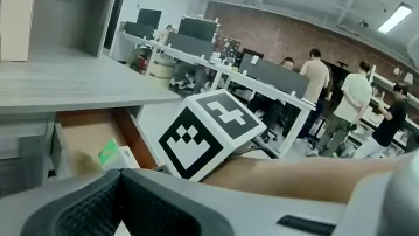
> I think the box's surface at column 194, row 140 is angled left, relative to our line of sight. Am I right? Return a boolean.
True
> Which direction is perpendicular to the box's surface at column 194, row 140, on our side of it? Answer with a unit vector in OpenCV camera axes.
x=-0.41, y=-0.04, z=-0.91
